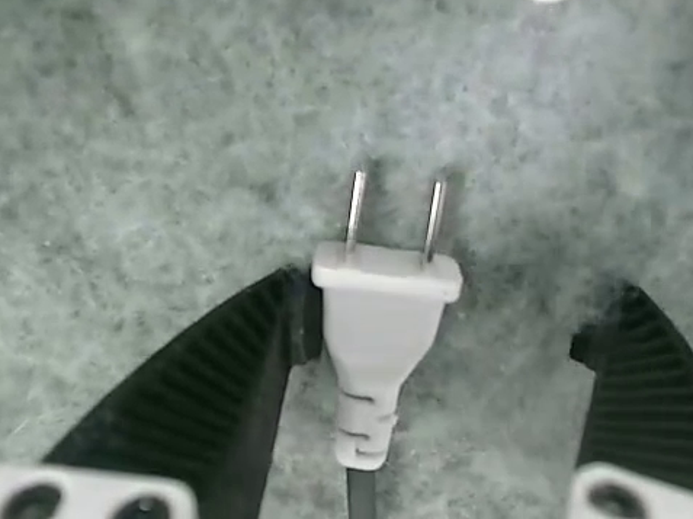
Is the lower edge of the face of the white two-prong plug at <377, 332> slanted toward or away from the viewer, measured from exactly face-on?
Away
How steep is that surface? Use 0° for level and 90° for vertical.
2 deg
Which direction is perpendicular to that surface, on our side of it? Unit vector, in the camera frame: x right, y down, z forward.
(-0.03, 0.53, -0.85)
